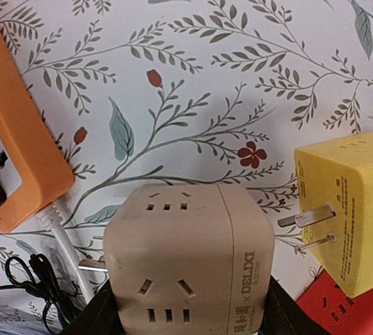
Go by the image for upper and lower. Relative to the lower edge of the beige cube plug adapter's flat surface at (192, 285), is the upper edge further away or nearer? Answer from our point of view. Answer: Nearer.
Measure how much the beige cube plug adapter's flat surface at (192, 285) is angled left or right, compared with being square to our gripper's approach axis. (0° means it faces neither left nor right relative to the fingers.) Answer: 1 degree left.
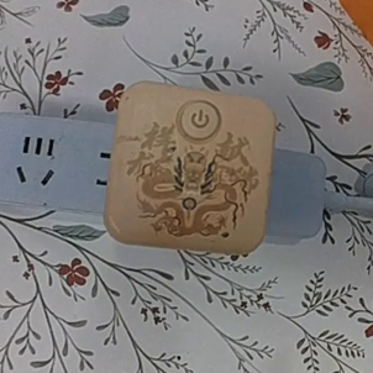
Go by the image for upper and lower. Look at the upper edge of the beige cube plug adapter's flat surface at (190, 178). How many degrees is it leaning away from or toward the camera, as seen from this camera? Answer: 4 degrees away.
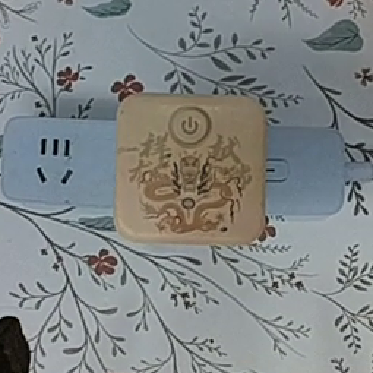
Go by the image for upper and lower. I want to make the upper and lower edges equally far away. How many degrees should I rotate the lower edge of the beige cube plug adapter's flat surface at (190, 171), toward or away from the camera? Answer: Turn it 1 degree toward the camera.
